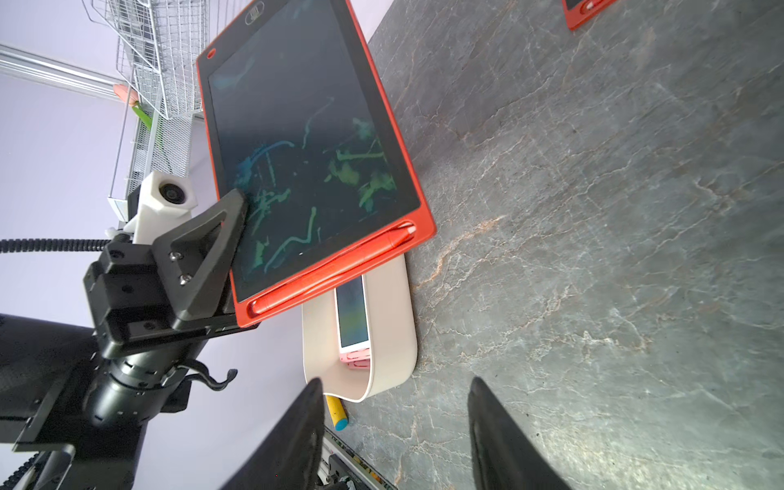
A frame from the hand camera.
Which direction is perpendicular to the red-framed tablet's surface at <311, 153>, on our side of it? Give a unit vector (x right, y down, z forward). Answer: (-0.41, -0.11, -0.90)
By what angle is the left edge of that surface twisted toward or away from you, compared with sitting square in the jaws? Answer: away by 24°
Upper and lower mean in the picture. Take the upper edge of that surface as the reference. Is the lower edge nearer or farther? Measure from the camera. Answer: nearer
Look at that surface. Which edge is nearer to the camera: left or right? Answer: right
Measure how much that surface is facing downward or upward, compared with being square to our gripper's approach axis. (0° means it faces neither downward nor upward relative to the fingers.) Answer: up by 34°
